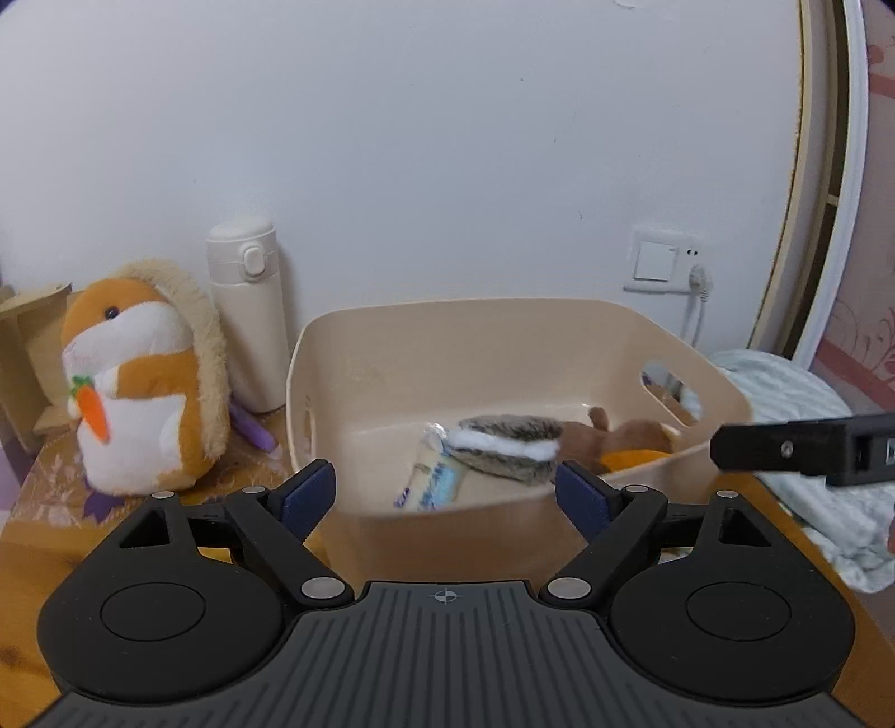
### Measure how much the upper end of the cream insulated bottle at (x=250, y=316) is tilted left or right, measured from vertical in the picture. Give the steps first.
Ends: upper (x=236, y=220); lower (x=270, y=411)
Result: 10 deg left.

